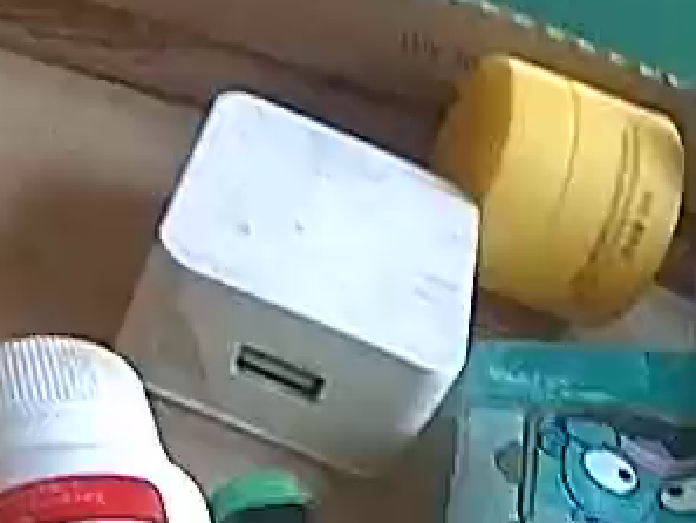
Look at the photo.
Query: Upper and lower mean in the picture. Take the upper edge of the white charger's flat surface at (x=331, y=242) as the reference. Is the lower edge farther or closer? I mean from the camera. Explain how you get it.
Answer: Normal (right, down, forward): x=0.38, y=-0.71, z=-0.59
Result: Closer
